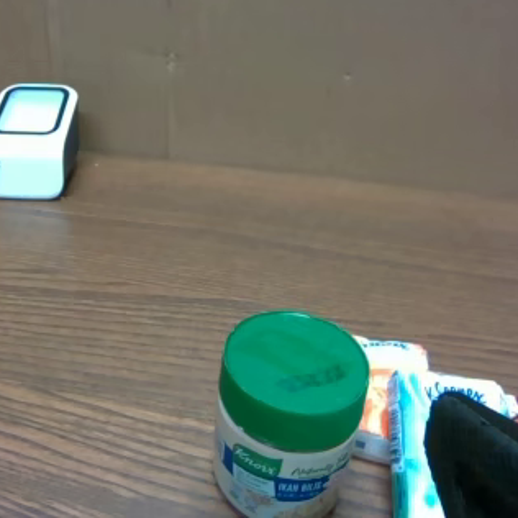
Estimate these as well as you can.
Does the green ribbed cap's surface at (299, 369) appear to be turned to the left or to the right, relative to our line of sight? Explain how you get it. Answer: Normal (right, down, forward): x=0.09, y=-0.78, z=-0.62
Result: to the right
